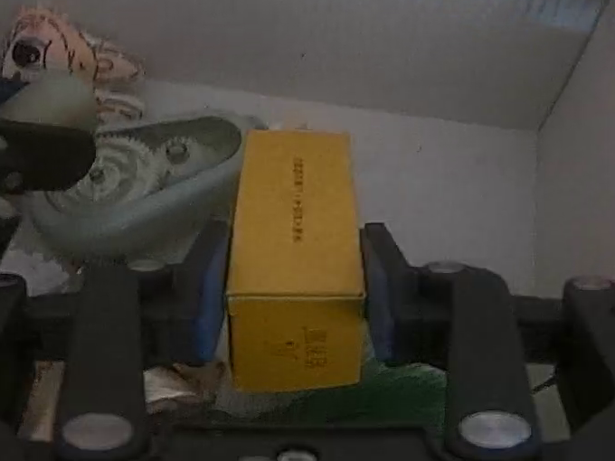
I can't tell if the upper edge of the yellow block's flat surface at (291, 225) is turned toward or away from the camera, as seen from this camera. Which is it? away
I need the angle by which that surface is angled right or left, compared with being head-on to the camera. 0 degrees
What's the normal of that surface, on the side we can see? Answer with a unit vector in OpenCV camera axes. x=0.01, y=-0.73, z=-0.68
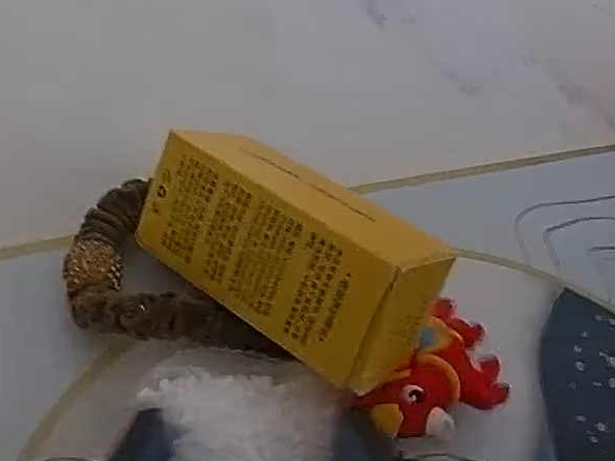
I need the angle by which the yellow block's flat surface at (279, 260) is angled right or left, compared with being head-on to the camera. 34 degrees left
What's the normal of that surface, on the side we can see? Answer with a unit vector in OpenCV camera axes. x=-0.52, y=-0.01, z=-0.85
